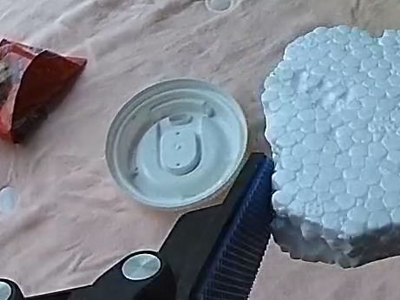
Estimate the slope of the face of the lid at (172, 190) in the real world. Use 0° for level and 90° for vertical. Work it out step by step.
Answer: Normal (right, down, forward): (-0.27, -0.50, -0.82)
Up: (-0.21, -0.55, -0.81)
Result: 4 degrees
